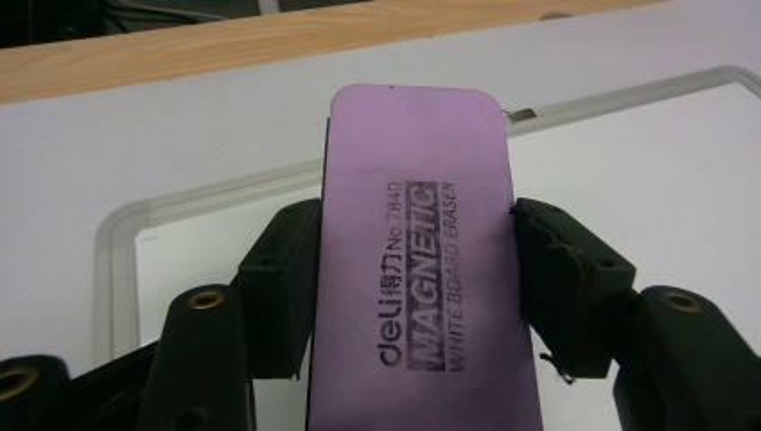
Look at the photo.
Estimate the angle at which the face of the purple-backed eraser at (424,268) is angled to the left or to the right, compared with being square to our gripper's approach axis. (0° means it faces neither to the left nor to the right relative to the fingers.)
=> to the right by 3°
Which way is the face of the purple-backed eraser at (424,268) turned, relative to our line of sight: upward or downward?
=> upward
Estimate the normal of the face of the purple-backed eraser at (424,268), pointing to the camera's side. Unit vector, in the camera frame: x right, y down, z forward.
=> x=0.04, y=-0.40, z=-0.92
